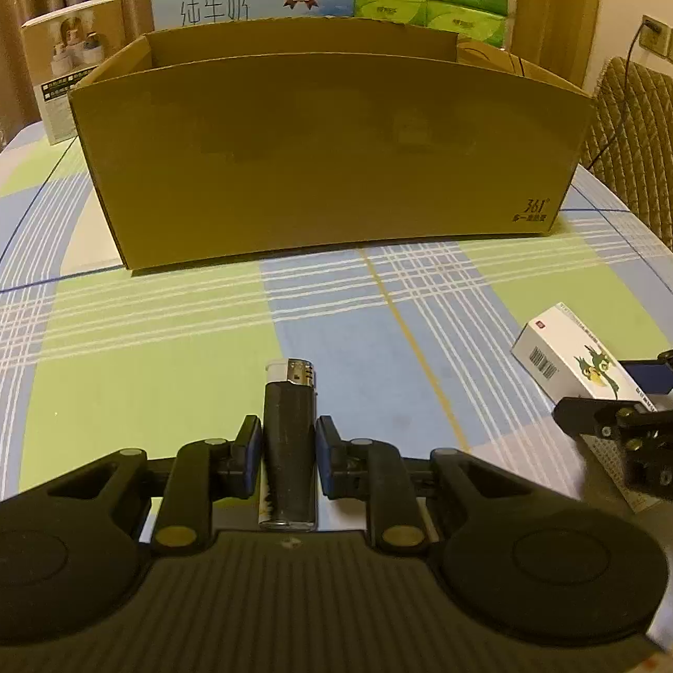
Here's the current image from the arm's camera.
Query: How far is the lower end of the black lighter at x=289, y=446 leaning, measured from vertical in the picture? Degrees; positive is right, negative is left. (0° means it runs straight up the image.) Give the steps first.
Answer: Ends: lower x=293, y=530; upper x=286, y=360
Result: 2
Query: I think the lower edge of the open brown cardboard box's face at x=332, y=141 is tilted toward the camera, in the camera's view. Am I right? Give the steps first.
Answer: Normal (right, down, forward): (0.22, 0.79, -0.57)
Result: No.
